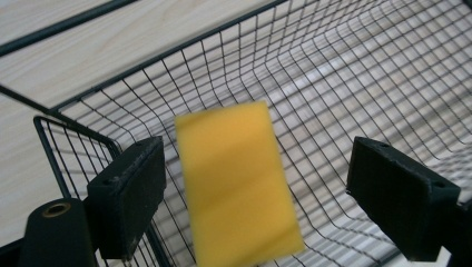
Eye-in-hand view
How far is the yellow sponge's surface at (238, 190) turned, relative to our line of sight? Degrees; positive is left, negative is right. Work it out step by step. Normal (right, down, forward): (0.01, -0.27, -0.96)
Result: -1
